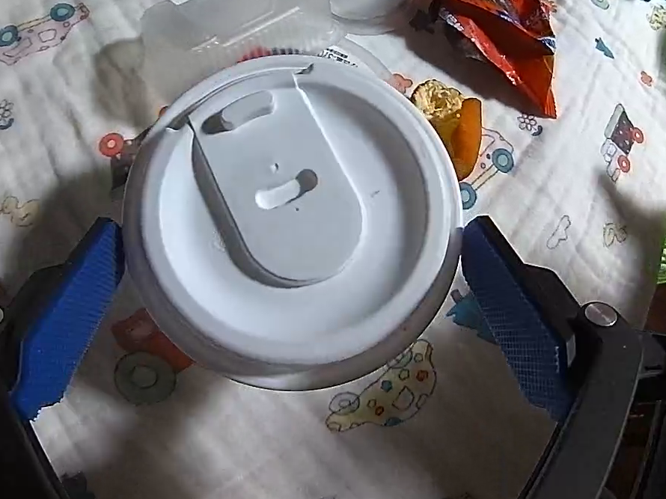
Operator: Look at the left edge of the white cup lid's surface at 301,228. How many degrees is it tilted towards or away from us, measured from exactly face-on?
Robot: 4 degrees towards
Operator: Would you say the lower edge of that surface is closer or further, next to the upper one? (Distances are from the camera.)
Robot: closer
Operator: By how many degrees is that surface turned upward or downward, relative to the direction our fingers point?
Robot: 42 degrees up
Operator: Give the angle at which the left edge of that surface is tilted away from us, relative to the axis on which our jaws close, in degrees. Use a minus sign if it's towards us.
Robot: -1
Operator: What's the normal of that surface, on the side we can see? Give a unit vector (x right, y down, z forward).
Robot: [0.13, -0.14, -0.98]
